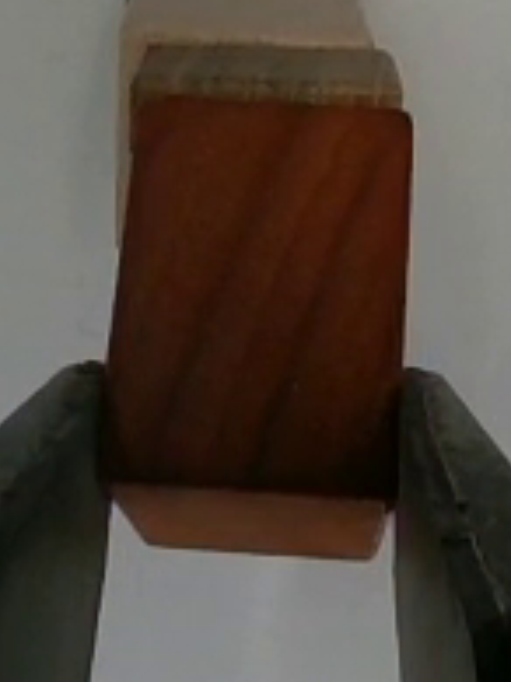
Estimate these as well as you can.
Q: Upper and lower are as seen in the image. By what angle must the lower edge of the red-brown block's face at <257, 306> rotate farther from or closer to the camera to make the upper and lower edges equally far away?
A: turn it farther from the camera by 8°
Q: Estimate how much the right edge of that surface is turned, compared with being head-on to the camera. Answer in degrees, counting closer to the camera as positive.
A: 2
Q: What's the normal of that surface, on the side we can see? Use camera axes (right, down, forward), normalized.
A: [-0.04, -0.12, -0.99]
